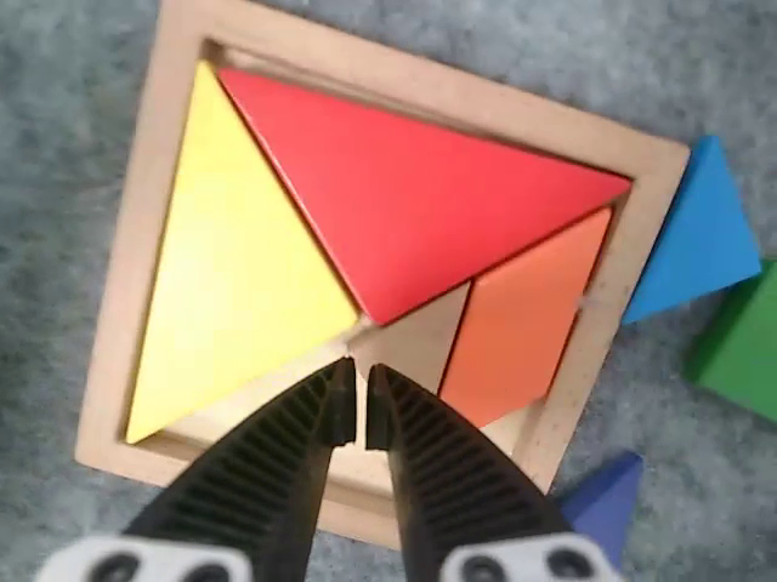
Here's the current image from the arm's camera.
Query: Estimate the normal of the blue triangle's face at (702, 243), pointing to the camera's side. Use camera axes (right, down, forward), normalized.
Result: [-0.02, 0.16, -0.99]
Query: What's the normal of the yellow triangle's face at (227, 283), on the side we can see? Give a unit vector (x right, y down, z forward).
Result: [-0.03, 0.23, -0.97]
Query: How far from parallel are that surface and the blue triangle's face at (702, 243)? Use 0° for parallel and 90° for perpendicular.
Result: 4 deg.
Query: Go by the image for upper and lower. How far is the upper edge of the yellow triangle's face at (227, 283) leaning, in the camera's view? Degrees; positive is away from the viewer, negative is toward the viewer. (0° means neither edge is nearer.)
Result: -13
